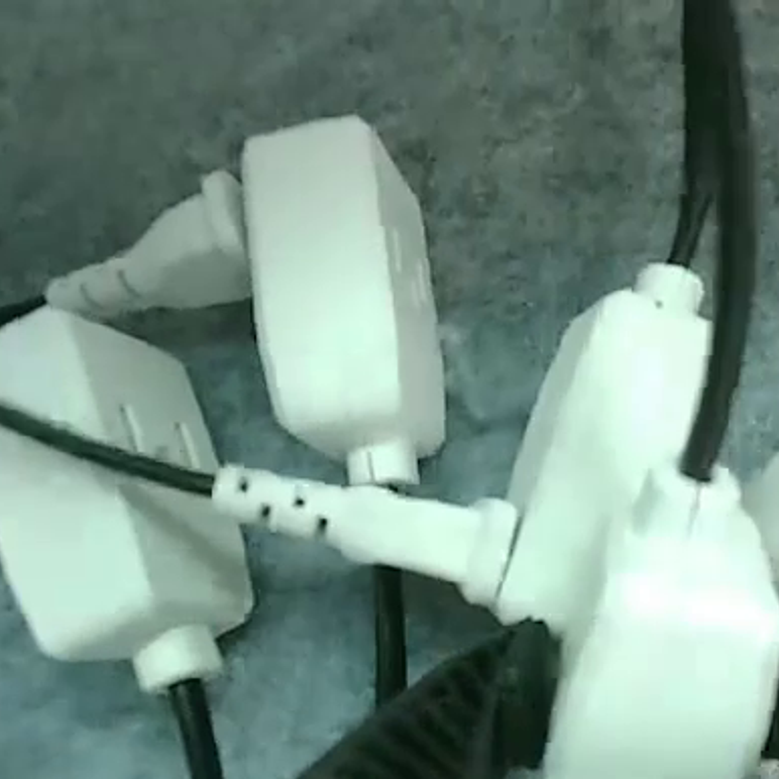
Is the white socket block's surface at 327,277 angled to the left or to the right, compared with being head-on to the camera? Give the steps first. Normal (right, down, forward): [-0.24, -0.32, -0.92]
Result: to the left
